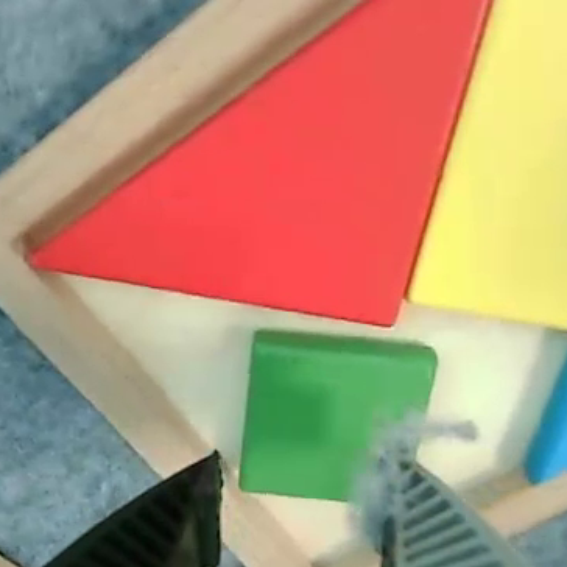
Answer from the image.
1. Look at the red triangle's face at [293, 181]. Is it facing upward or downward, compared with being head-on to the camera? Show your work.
Normal (right, down, forward): (0.00, 0.35, -0.94)
Result: downward
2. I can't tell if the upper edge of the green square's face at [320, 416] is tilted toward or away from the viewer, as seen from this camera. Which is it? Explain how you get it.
Normal (right, down, forward): (-0.03, 0.34, -0.94)
Result: toward the viewer
